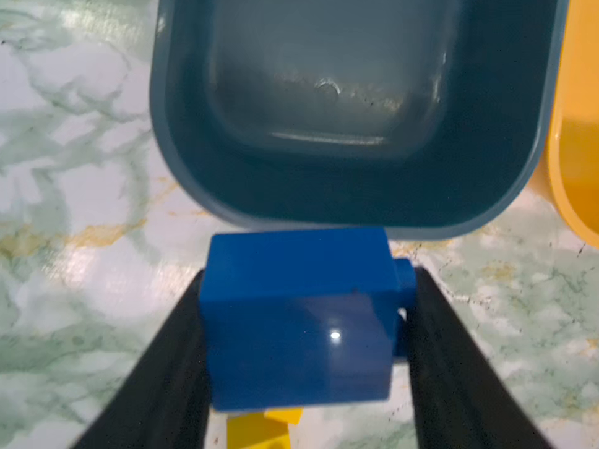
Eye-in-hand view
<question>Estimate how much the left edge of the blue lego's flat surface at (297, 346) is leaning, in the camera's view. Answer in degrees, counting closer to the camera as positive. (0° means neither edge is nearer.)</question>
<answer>5</answer>
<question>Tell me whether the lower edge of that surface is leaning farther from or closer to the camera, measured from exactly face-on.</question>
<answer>Farther.</answer>
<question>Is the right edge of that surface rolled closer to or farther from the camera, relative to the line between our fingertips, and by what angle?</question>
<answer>Farther by 3 degrees.</answer>
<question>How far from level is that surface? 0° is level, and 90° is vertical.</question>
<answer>14 degrees.</answer>
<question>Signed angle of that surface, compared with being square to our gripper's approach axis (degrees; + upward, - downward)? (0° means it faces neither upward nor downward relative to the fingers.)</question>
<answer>11</answer>
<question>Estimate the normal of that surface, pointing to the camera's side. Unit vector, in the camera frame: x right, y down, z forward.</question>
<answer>[0.06, 0.59, -0.80]</answer>
